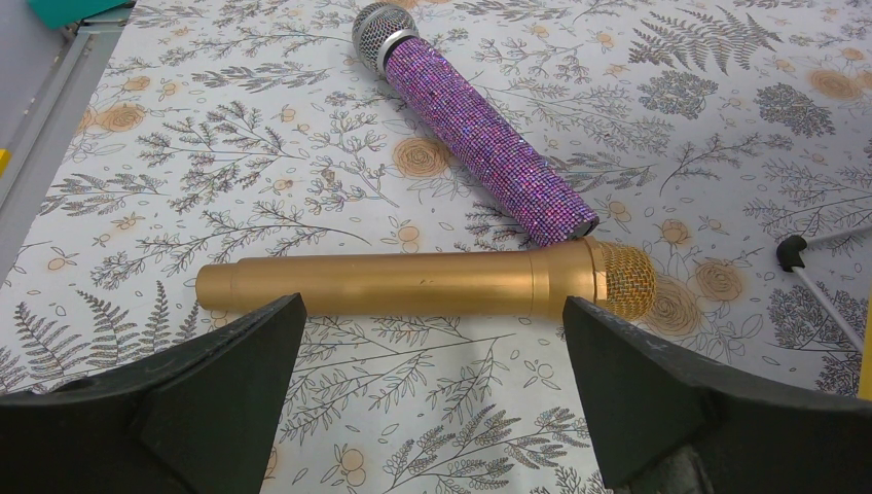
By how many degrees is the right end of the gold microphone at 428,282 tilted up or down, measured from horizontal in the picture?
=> Up by 1°.
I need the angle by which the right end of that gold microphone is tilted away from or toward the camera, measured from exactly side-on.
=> Toward by 5°.
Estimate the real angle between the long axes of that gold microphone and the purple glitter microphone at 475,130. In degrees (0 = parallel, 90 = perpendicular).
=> 56°.
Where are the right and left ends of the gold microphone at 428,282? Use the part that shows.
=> 654,278 and 195,286
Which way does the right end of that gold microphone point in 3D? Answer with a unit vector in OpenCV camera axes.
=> x=1.00, y=-0.02, z=-0.05
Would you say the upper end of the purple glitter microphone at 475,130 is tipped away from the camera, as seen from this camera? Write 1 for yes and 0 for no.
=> 1
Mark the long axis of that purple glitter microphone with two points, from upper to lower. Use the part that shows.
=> 361,10 and 578,241
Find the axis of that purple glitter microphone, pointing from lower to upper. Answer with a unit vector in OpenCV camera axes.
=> x=-0.56, y=-0.73, z=0.40
